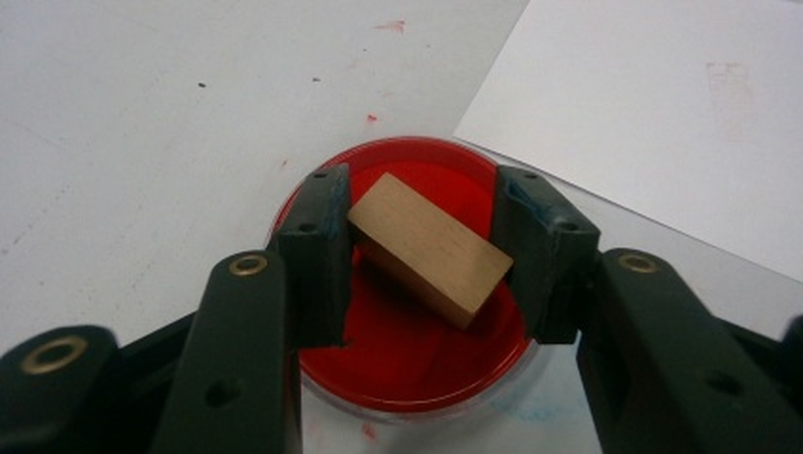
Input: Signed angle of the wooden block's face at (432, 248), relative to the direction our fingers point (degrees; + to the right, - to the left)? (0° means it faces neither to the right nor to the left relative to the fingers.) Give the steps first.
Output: Normal (right, down, forward): x=0.06, y=-0.45, z=-0.89
Fingers: x=0.00, y=-0.30, z=0.95
Result: 5
